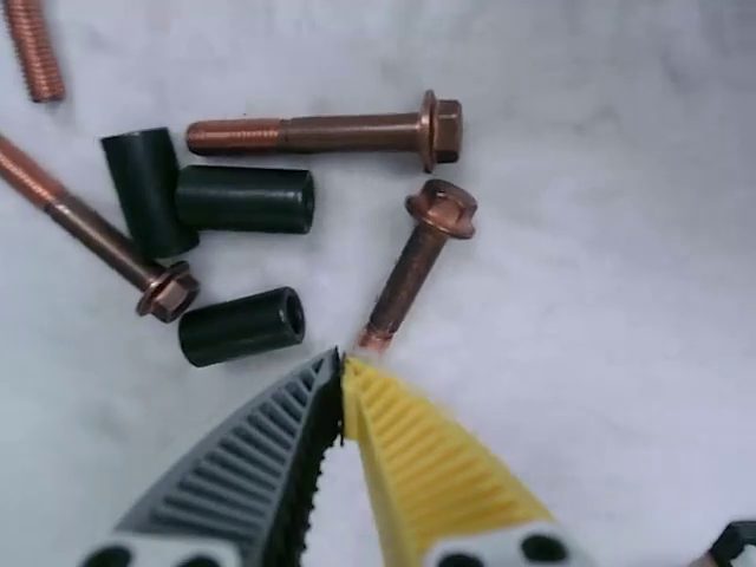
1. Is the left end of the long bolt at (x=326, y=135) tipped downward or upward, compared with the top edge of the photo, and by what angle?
Down by 2 deg
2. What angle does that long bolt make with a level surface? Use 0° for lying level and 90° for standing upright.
9 deg
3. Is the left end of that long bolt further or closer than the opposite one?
Further
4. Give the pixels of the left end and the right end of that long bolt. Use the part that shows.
(x=185, y=139) and (x=462, y=131)
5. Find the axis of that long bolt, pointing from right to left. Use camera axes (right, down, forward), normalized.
[-0.97, -0.04, 0.22]
